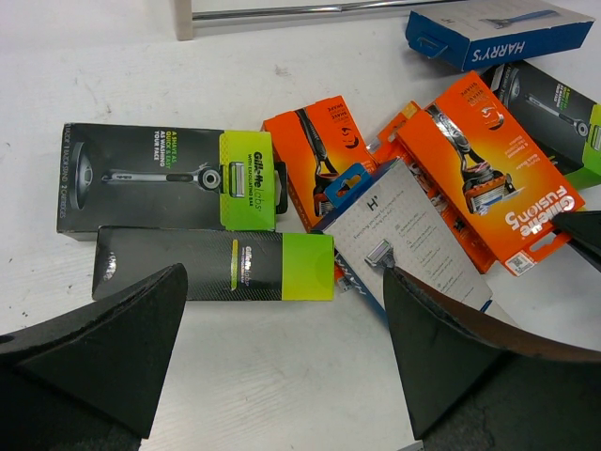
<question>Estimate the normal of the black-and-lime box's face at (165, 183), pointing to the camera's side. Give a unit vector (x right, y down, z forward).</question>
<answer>(0.25, -0.18, -0.95)</answer>
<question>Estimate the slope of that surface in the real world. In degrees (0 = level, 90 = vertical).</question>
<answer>1 degree</answer>
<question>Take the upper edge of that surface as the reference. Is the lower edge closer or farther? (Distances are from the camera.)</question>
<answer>closer</answer>
